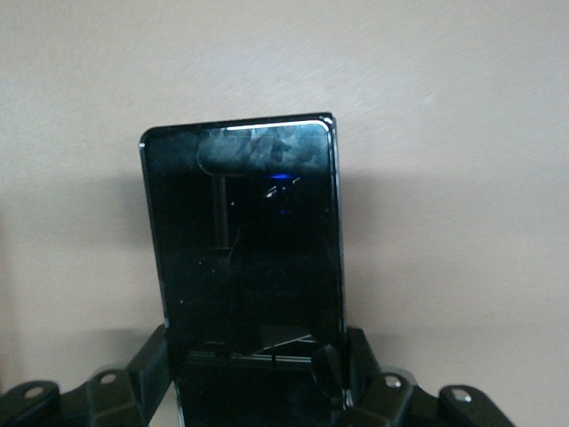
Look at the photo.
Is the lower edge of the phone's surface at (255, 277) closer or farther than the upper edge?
farther
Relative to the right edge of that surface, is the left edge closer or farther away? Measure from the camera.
farther away
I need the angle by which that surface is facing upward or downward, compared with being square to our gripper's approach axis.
5 degrees downward
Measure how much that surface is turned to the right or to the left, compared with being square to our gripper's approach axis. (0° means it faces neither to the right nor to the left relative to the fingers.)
7 degrees to the left
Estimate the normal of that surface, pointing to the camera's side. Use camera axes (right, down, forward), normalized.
(-0.12, 0.19, -0.97)
